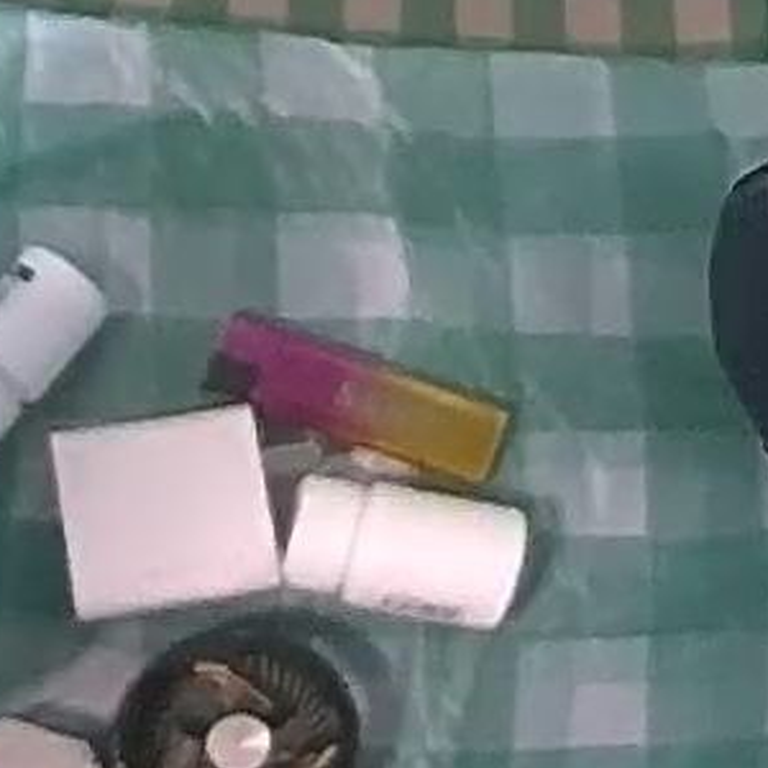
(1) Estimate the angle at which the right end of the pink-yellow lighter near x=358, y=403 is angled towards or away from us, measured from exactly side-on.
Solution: 5 degrees away
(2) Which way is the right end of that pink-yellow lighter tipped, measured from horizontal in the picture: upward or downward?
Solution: down
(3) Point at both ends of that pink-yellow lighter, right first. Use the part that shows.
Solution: x=504, y=453 and x=213, y=349
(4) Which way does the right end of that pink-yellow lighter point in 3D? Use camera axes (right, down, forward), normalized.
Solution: x=0.93, y=0.36, z=0.09
